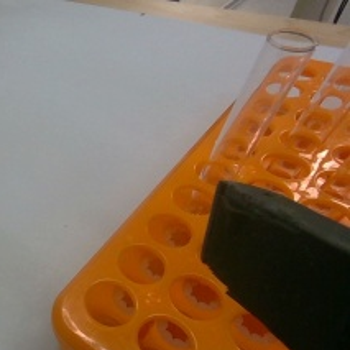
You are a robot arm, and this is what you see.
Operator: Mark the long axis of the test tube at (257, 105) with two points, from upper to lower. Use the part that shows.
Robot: (296, 31) and (224, 168)
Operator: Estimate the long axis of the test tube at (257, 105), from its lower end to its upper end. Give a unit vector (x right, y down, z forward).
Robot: [0.16, -0.57, -0.81]
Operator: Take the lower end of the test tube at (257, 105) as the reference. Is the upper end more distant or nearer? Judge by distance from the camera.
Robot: nearer
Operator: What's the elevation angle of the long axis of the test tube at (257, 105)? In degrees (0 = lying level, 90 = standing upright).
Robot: 78 degrees
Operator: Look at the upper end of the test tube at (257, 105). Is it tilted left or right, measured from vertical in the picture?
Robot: right
